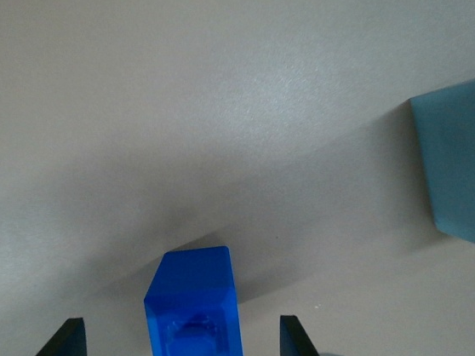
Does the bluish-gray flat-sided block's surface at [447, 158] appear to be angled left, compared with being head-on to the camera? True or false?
True.
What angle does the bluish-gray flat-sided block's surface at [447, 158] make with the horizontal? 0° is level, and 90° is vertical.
87 deg.
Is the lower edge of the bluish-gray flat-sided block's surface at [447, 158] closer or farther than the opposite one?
Farther.
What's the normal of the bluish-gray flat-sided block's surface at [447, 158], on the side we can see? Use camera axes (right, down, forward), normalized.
[-0.97, 0.25, 0.00]
